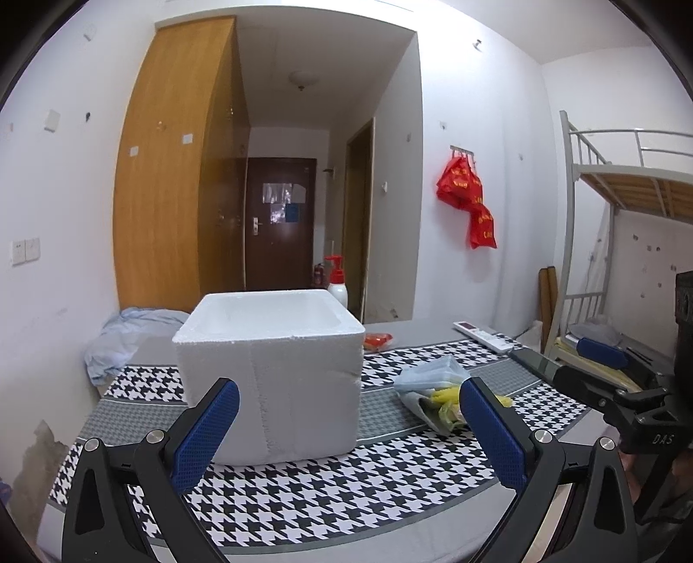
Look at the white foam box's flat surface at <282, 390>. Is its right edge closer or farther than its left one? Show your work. Normal (right, down, forward): x=0.34, y=0.20, z=-0.92
Result: farther
